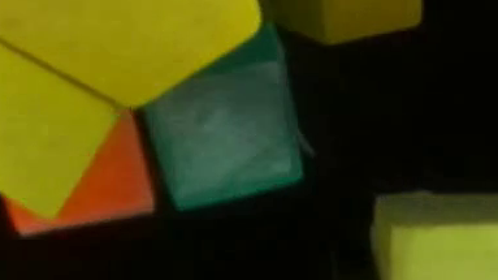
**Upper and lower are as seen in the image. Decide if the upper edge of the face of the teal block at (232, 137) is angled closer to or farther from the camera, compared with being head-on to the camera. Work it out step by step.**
Normal (right, down, forward): x=0.17, y=0.25, z=-0.95
Result: Closer to the camera

